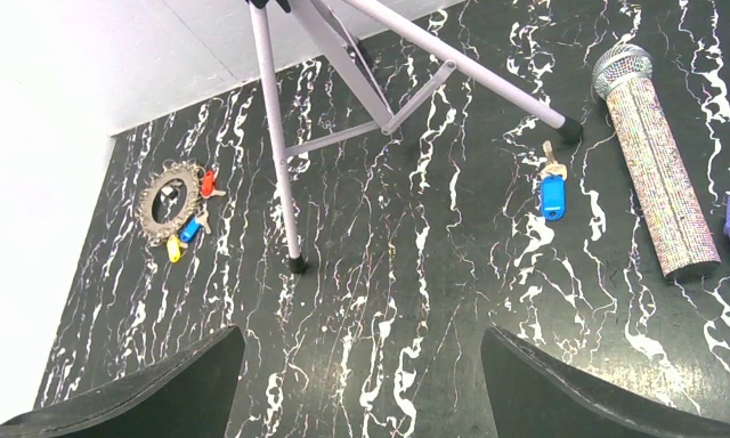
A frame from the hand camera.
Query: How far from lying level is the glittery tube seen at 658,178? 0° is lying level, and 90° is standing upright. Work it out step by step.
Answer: Ends: upper 623,81; lower 692,275
Axis, lower to upper (right, down, forward): x=-0.07, y=-0.88, z=0.48
Up: x=-0.48, y=-0.43, z=-0.77
Result: 2°.
